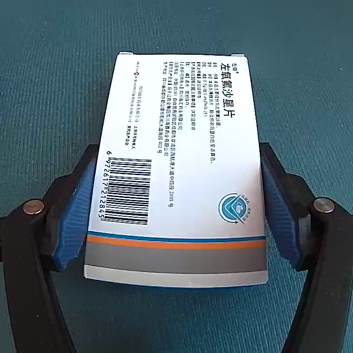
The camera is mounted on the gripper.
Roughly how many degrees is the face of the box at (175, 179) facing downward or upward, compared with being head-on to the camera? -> up by 16 deg
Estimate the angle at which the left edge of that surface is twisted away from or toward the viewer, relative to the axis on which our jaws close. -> 0 deg
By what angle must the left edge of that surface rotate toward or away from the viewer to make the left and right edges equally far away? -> 0 deg
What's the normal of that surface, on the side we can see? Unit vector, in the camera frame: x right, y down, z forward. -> x=0.00, y=-0.28, z=-0.96
